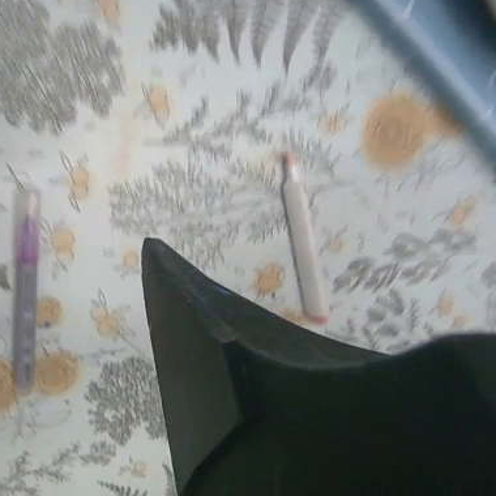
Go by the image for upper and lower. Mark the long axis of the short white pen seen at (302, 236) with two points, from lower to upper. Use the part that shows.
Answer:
(319, 323) and (286, 153)
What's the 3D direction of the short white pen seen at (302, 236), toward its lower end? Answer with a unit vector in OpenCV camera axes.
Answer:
x=0.18, y=0.90, z=0.40
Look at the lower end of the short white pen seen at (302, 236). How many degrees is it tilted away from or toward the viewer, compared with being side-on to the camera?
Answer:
Away by 24°
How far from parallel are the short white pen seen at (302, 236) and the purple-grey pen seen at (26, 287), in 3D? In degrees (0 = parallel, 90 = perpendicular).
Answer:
19°
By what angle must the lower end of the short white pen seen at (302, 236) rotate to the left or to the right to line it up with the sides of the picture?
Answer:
Turn it left by 11°
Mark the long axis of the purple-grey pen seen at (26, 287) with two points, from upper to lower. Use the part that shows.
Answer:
(28, 187) and (24, 393)
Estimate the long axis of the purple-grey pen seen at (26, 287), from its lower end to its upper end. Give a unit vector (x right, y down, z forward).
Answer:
x=0.11, y=-0.96, z=-0.27
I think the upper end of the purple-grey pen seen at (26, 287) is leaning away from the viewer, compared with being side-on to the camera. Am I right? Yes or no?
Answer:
No
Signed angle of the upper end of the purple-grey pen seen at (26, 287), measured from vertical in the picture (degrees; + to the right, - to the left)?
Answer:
1
